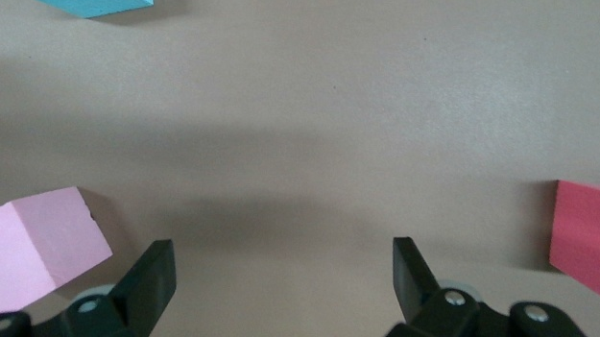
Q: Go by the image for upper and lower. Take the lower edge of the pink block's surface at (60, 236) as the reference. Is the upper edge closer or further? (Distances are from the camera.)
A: Further.
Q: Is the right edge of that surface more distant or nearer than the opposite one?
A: More distant.
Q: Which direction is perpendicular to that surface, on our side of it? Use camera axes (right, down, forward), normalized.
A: x=0.86, y=-0.50, z=-0.14
